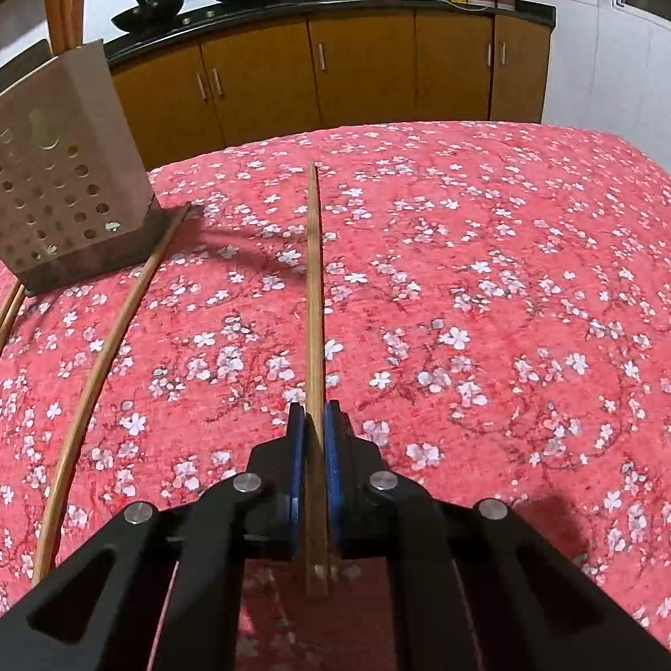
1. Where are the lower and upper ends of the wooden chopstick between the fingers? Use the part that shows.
(317, 595) and (314, 159)
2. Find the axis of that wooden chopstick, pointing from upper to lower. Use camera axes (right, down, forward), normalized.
x=0.04, y=0.78, z=-0.62
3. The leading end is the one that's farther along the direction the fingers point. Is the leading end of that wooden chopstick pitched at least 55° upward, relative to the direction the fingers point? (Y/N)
N
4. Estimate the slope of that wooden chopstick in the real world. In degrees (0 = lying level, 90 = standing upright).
1°
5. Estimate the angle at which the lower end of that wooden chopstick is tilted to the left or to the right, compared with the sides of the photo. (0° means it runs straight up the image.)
0°
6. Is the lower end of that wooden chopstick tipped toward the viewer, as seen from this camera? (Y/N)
Y
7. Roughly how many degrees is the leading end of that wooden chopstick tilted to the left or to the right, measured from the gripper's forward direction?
0°
